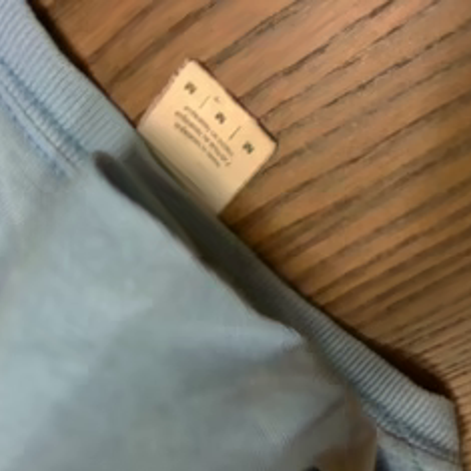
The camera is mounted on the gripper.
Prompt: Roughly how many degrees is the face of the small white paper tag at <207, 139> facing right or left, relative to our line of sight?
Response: left by 23°

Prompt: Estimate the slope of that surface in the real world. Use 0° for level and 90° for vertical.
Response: 1°

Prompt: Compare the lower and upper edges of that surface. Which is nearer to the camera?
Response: upper

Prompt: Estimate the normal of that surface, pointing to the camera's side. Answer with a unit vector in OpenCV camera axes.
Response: (-0.34, 0.39, -0.85)

